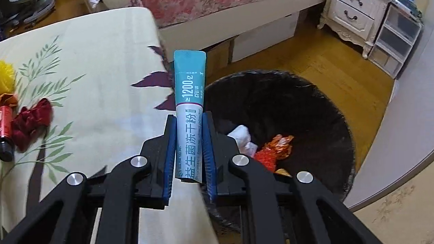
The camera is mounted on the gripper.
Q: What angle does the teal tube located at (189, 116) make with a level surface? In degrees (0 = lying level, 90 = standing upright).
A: 10°.
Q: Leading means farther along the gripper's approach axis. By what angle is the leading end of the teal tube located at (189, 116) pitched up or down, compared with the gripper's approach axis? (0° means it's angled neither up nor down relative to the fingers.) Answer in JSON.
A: {"direction": "up", "degrees": 37}
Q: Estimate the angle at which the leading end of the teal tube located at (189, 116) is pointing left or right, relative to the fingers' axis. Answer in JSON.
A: {"direction": "right", "degrees": 1}
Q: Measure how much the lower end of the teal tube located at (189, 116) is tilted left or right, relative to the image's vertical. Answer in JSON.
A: {"direction": "left", "degrees": 1}
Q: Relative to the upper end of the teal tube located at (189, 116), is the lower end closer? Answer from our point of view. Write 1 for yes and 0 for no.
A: 1
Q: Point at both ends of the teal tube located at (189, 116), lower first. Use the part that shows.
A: (188, 182) and (190, 50)
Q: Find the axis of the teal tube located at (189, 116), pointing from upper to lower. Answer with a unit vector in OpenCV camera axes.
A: x=0.06, y=0.91, z=-0.40
